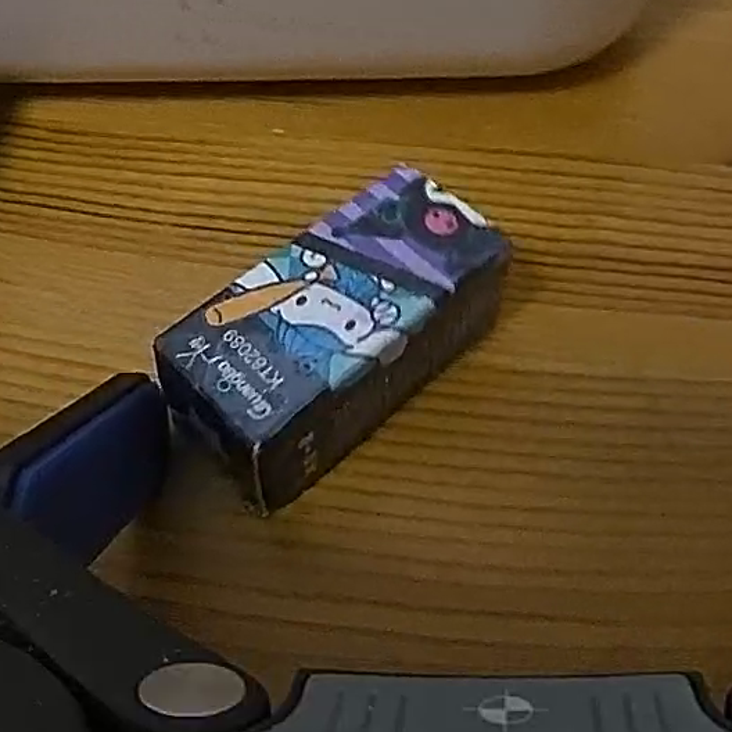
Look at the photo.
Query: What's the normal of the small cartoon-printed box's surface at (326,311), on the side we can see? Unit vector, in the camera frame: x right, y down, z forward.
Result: x=-0.01, y=-0.50, z=-0.86
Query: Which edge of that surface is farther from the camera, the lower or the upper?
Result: upper
